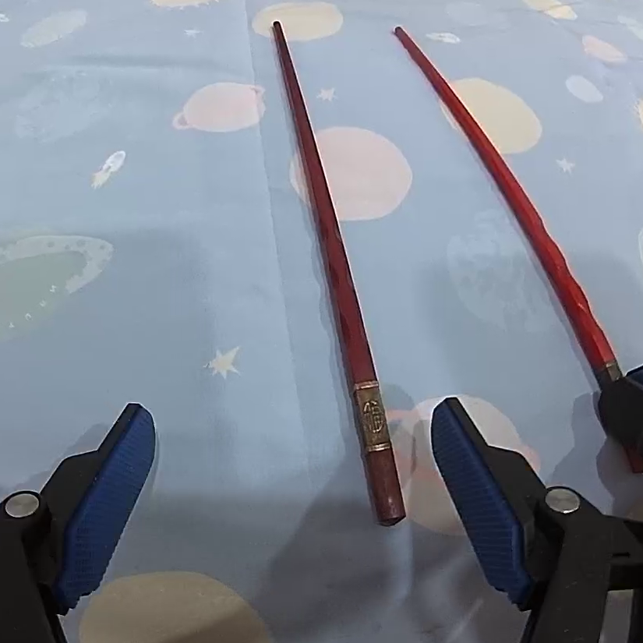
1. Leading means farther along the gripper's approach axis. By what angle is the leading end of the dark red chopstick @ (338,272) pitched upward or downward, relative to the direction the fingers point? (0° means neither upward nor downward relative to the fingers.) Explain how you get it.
Ends: upper (275,21); lower (391,524)
Axis, lower to upper (right, down, forward): [-0.17, -0.88, 0.43]
Fingers: [-0.07, -0.35, 0.93]
Result: 43 deg up
